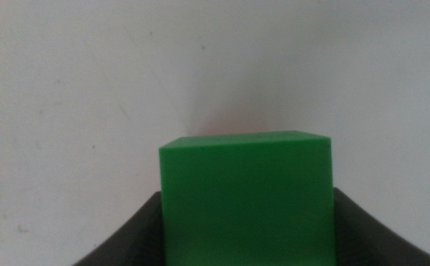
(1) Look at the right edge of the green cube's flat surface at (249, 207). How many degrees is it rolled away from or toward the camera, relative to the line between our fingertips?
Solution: 3 degrees away from the camera
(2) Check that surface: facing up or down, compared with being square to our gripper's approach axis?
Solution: up
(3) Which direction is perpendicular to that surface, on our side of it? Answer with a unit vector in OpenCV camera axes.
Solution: [-0.02, -0.05, -1.00]
